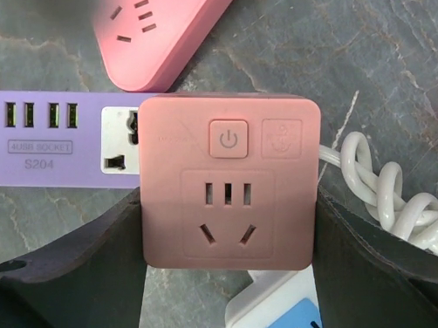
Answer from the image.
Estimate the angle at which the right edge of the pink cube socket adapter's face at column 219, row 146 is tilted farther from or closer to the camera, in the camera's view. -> Closer by 2°.
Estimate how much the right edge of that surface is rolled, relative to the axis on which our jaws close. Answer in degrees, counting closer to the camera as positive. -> 0
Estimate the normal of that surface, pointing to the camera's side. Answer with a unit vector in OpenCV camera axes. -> (-0.04, 0.06, -1.00)
